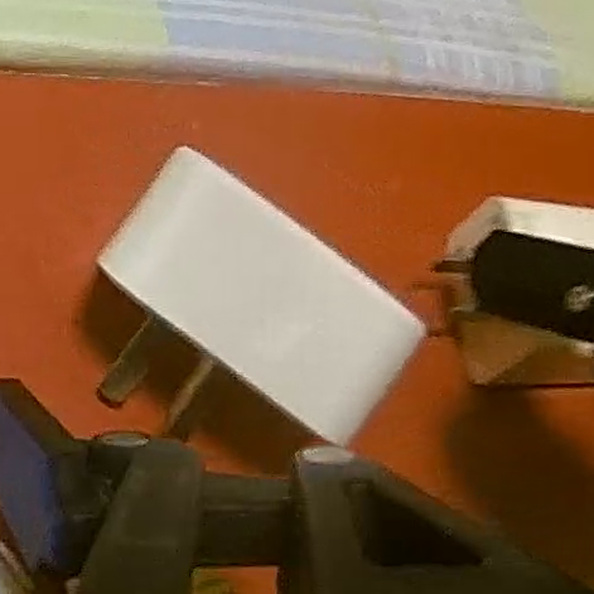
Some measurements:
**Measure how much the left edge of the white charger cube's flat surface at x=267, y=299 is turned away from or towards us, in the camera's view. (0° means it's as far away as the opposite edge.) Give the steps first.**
Normal (right, down, forward): [0.16, 0.06, -0.98]
Result: towards us by 8°

